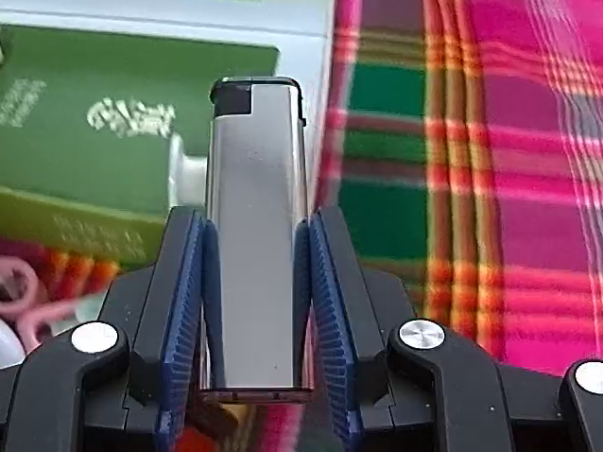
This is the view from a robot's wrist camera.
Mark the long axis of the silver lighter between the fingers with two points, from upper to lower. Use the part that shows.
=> x=254, y=76 and x=256, y=401
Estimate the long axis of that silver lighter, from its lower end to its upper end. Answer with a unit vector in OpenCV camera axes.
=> (-0.04, -0.93, 0.36)
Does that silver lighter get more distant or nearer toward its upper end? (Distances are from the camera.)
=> More distant.
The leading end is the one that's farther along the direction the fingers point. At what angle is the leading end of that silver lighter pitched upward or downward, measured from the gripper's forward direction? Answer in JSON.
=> {"direction": "up", "degrees": 40}
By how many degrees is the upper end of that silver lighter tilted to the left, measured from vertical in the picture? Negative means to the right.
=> 0
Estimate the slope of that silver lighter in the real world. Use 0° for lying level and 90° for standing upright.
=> 12 degrees.
